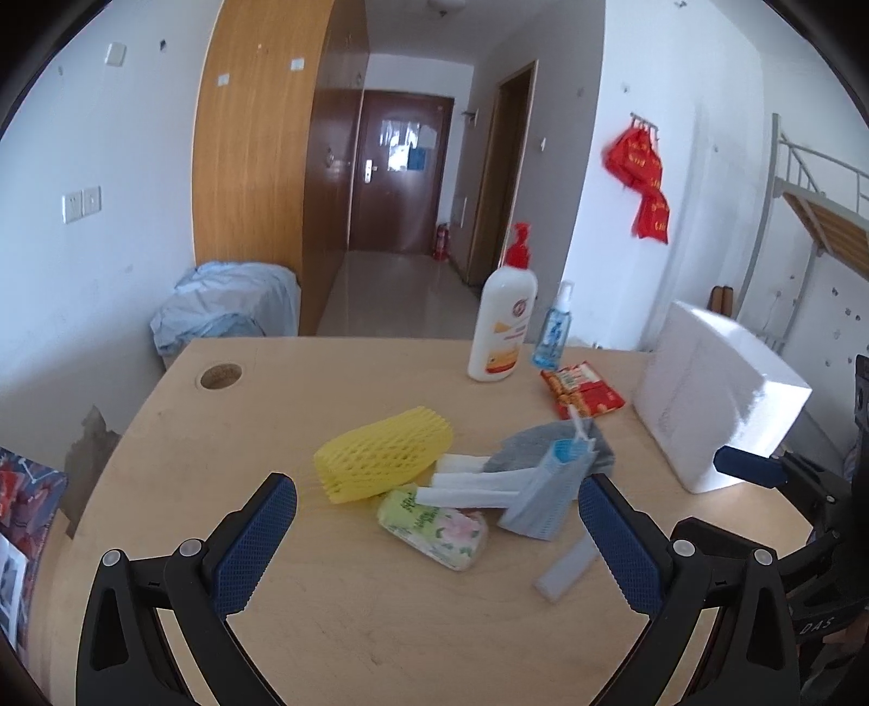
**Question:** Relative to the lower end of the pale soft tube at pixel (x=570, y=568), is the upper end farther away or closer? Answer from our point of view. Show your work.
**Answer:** Ends: upper (x=596, y=538); lower (x=542, y=596)
Axis, lower to upper (right, down, forward): x=0.78, y=-0.25, z=0.57
Result: Farther away.

